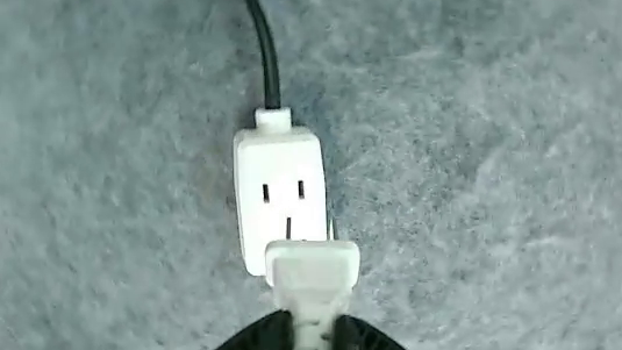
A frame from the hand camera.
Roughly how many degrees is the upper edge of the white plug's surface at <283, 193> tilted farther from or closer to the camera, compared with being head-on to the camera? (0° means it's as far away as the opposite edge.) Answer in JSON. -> {"direction": "closer", "degrees": 16}
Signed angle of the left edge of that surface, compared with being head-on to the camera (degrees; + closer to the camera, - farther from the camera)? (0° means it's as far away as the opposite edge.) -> 0
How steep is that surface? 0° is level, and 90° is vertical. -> 2 degrees
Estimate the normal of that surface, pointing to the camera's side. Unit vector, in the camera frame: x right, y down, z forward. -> (0.05, 0.24, -0.97)
